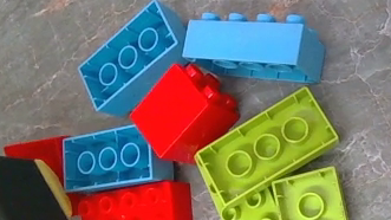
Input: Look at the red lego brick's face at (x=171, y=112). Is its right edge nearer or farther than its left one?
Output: nearer
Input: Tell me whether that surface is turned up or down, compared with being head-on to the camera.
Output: up
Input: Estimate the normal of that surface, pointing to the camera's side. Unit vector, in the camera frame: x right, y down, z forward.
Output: (-0.56, -0.20, -0.80)
